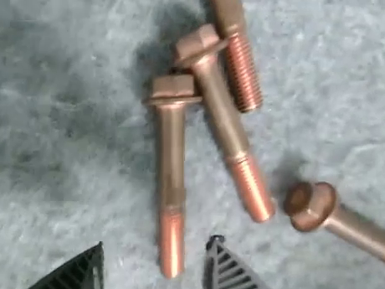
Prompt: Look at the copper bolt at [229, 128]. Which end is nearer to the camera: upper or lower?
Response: upper

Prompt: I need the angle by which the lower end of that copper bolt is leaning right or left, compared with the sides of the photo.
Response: 21 degrees right

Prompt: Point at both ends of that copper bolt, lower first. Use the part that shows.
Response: [265, 221] and [192, 31]

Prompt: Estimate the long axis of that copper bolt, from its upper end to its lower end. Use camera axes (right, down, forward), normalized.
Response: (0.38, 0.89, 0.23)

